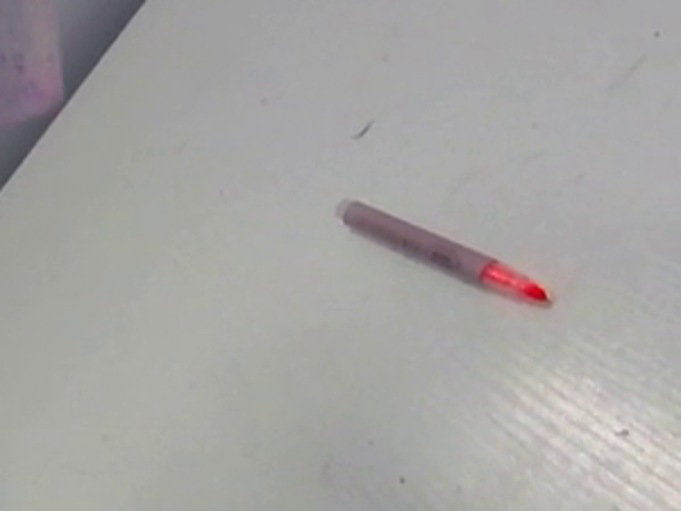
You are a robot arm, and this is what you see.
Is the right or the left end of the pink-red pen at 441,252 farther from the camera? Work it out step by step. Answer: Ends: left 339,208; right 551,299
Axis, right to left (right, down, forward): x=-0.71, y=-0.38, z=0.60
Result: Left.
